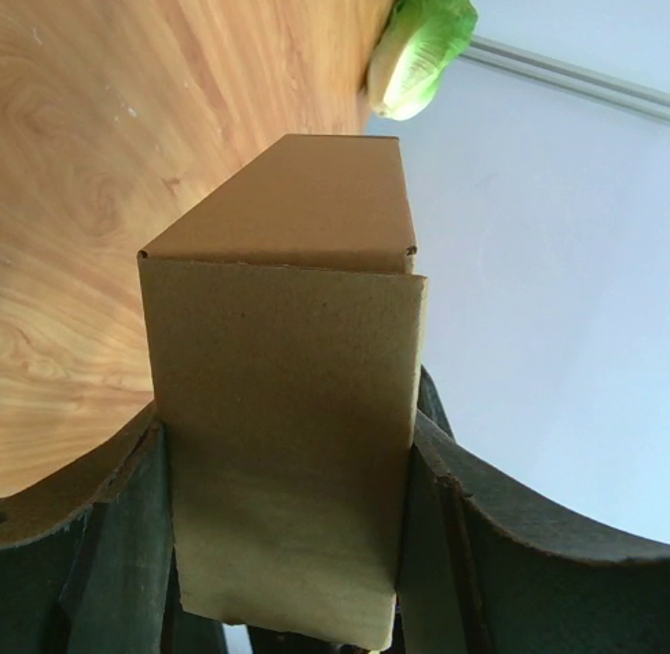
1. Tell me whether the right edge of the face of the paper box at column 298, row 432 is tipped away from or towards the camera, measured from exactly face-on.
towards the camera
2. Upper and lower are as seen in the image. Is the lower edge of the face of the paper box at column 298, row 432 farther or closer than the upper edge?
farther
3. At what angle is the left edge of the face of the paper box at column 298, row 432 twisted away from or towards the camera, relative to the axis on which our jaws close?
away from the camera by 11°
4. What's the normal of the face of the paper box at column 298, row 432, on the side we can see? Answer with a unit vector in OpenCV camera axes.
[-0.12, 0.43, -0.90]
